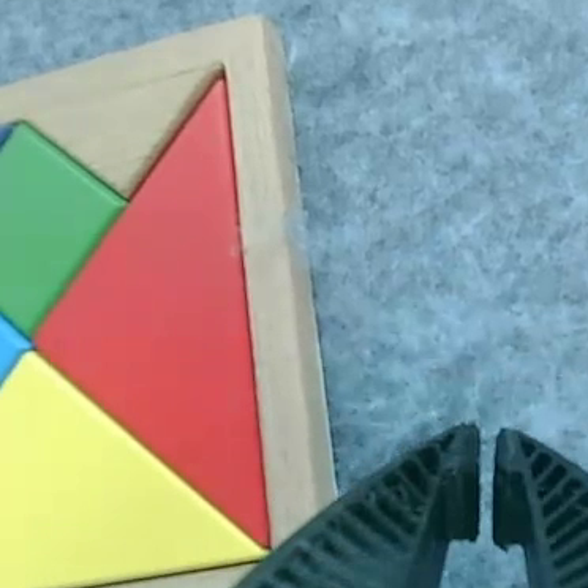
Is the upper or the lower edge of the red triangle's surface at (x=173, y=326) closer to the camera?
lower
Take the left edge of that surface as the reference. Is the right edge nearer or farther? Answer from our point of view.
nearer
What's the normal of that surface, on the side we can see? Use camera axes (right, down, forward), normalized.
(-0.45, -0.15, -0.88)
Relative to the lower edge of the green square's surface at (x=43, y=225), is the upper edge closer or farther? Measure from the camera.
farther
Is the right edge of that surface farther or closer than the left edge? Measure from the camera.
closer
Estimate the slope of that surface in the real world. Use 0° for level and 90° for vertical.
1°
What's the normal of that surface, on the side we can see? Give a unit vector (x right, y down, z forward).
(-0.46, -0.15, -0.87)
